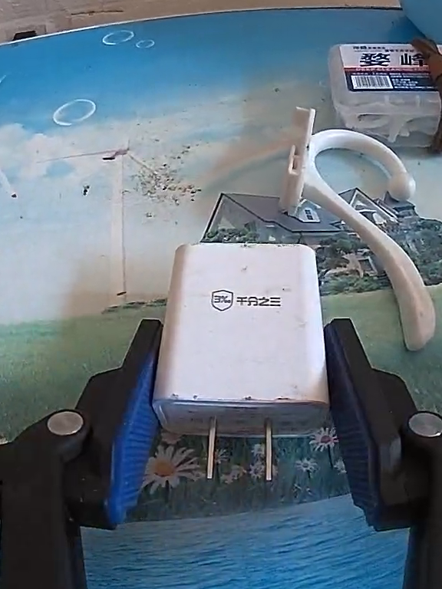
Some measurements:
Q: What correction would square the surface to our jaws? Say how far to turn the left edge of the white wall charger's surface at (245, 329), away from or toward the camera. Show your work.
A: Normal (right, down, forward): (-0.01, -0.50, -0.87)
Line between the fingertips: (1.00, 0.01, -0.03)
Result: Turn it away from the camera by 1°
